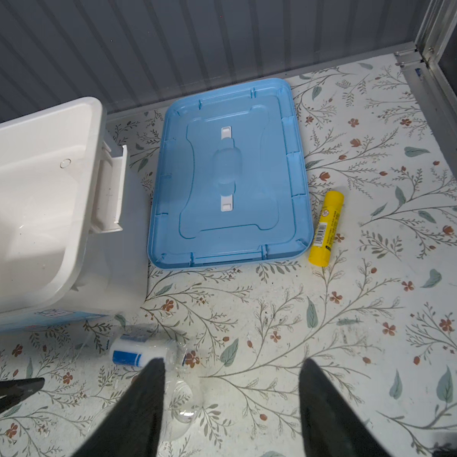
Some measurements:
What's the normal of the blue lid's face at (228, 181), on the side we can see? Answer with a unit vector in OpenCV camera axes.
[-0.23, -0.42, -0.88]
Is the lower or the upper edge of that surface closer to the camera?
The lower edge
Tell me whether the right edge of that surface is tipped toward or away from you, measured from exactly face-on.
Toward me
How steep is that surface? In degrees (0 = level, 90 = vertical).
0°
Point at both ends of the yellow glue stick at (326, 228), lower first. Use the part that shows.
(317, 265) and (336, 190)
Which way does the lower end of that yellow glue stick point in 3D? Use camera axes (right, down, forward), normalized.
[-0.37, 0.88, -0.31]
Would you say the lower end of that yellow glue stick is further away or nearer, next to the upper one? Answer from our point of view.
Nearer
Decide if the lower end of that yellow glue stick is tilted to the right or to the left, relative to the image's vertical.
To the left
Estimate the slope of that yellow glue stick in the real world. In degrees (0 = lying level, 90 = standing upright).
0°
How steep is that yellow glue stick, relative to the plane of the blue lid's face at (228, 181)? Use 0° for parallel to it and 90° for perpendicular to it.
1°
